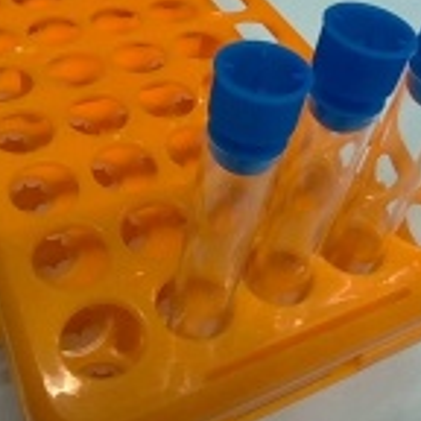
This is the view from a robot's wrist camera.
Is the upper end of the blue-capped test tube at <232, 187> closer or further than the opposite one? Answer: closer
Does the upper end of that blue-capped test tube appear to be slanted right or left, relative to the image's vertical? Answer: right
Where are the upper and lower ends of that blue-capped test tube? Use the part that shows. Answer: <269, 43> and <194, 338>
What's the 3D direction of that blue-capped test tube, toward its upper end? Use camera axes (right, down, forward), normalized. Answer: [0.13, -0.57, -0.81]
